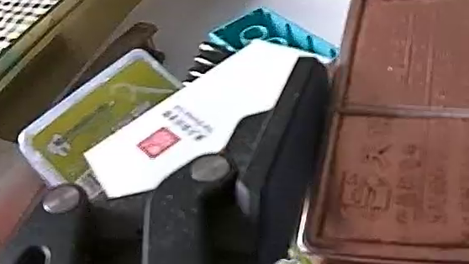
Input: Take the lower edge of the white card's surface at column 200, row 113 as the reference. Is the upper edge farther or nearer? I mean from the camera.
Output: Farther
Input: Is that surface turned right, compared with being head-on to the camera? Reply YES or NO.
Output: NO
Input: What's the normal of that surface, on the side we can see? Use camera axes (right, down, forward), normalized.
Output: x=-0.32, y=-0.73, z=-0.60
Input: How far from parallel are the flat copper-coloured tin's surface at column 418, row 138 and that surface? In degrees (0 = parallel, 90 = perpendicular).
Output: 20°
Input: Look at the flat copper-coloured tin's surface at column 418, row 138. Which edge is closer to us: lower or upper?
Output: Lower
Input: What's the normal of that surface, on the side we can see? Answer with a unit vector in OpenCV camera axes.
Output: x=-0.35, y=-0.46, z=-0.82
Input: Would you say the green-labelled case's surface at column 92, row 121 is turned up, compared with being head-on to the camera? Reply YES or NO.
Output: YES
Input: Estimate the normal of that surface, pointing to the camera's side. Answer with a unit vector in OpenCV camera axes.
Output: x=0.11, y=-0.54, z=-0.83
